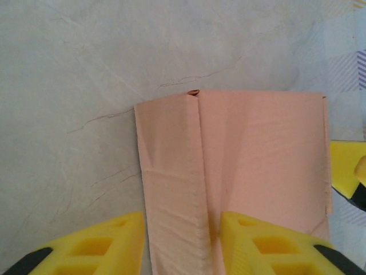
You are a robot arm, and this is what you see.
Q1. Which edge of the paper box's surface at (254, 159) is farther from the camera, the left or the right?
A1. Right.

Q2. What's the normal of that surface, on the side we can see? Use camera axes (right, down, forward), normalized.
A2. [0.65, 0.01, -0.76]

